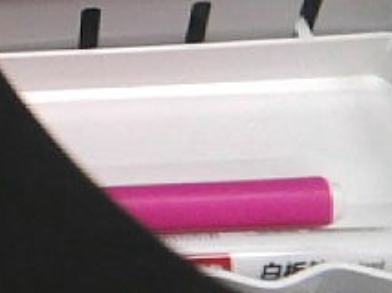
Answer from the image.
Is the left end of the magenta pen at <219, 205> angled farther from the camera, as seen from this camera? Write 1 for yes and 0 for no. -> 0
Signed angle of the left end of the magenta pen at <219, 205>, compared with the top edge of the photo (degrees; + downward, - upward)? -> 1
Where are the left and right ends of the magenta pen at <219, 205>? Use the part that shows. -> <106, 207> and <339, 203>
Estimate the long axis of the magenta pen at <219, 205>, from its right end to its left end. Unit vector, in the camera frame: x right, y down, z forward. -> (-0.97, 0.07, -0.24)
